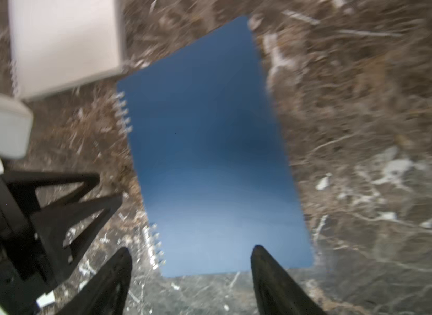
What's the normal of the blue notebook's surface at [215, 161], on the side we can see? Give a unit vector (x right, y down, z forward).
[-0.17, 0.05, -0.98]

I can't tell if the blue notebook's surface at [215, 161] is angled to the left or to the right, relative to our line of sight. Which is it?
left

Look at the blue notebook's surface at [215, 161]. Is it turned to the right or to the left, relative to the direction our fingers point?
left

